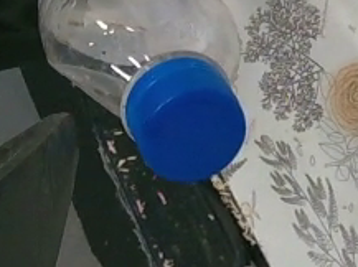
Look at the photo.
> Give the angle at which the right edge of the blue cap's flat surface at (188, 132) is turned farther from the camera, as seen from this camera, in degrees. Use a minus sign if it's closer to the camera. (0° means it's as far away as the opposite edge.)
12
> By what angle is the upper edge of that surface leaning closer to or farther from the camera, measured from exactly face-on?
28° closer to the camera
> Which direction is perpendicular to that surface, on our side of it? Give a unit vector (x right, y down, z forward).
x=0.17, y=0.46, z=-0.87
